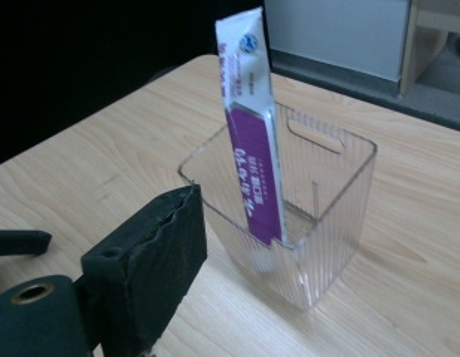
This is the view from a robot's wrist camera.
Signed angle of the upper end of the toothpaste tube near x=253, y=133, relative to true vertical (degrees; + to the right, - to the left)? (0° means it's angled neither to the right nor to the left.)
8
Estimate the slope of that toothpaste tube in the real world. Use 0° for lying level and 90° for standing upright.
55°
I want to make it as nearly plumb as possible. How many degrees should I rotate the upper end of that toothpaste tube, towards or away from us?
turn it 34° towards us
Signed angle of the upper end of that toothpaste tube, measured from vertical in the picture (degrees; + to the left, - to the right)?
8
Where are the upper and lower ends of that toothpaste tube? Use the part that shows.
x=237, y=9 and x=269, y=244
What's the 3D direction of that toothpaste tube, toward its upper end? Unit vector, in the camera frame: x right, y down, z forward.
x=-0.15, y=-0.97, z=-0.19
